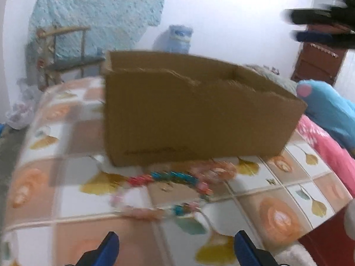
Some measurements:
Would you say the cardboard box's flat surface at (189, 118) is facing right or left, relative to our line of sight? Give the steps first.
Normal (right, down, forward): [0.32, 0.56, -0.76]
Result: right
